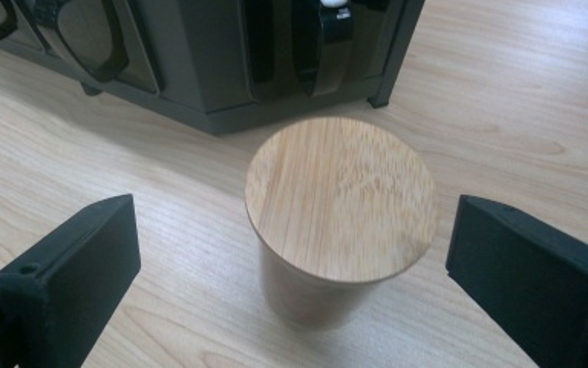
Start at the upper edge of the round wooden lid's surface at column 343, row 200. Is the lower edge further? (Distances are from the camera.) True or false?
False
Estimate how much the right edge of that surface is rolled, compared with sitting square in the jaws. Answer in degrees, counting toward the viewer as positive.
1
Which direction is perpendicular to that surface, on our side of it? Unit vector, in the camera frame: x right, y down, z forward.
x=0.06, y=-0.55, z=-0.83
